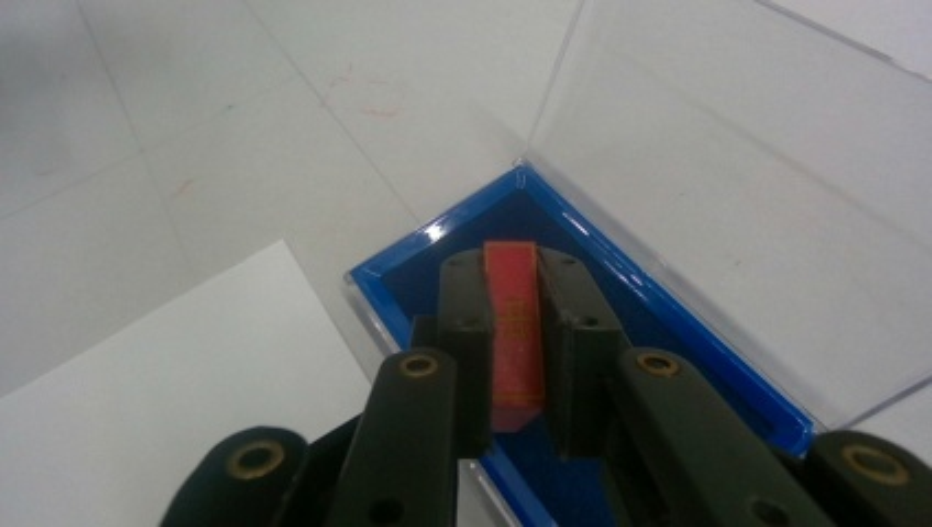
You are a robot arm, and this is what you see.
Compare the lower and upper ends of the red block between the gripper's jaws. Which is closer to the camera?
the lower end

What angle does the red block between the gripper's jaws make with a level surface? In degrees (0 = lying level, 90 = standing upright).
1°

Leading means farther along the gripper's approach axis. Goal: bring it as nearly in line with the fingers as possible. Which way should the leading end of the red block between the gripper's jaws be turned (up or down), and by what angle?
turn it 42° down

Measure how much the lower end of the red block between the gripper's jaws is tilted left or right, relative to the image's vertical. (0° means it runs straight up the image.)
2° right

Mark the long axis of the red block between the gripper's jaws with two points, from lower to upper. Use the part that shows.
<520, 431> and <515, 242>

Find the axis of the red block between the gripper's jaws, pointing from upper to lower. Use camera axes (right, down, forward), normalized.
(-0.03, 0.87, -0.49)

